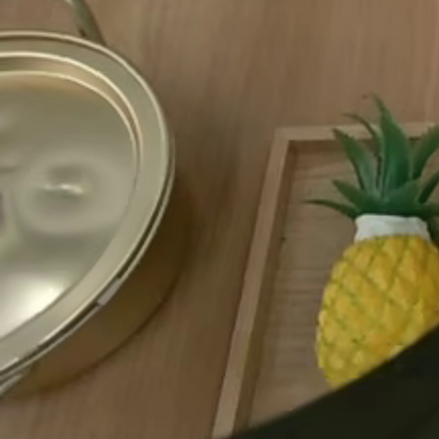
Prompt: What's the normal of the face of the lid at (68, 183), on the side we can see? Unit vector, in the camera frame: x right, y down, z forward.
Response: [-0.32, -0.43, -0.84]

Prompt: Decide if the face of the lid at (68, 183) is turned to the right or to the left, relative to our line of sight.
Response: Left

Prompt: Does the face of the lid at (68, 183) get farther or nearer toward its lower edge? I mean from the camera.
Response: Nearer

